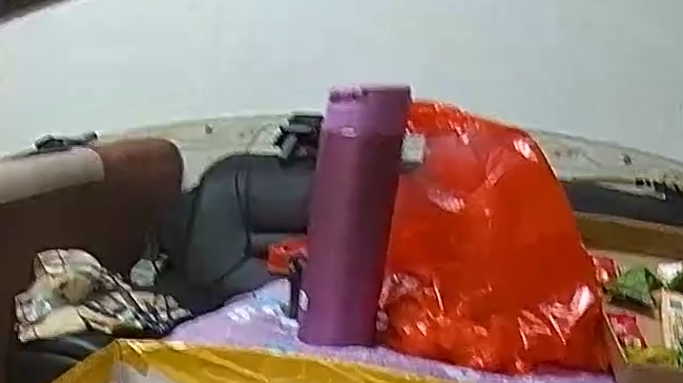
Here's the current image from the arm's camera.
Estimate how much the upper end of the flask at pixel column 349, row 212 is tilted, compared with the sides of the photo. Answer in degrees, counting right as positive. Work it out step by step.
Ends: upper column 369, row 81; lower column 331, row 347
Result: 8
